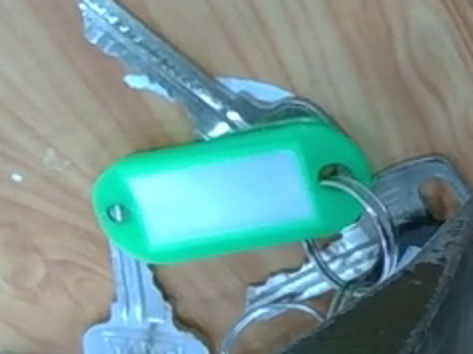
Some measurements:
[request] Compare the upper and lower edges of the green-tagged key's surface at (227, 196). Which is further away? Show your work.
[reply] Normal (right, down, forward): (-0.24, 0.45, -0.86)
Result: Lower
